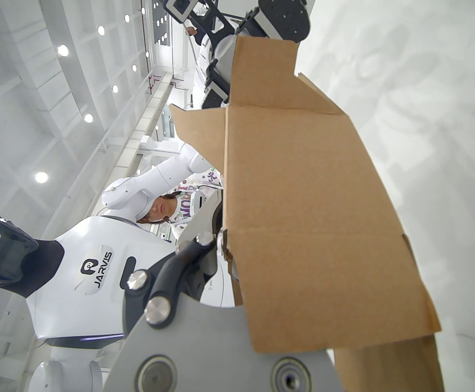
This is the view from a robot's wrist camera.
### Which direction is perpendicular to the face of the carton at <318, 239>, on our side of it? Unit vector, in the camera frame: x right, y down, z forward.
[0.10, -0.50, -0.86]

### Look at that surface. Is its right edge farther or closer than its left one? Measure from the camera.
Farther

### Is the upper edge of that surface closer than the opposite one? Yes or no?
No

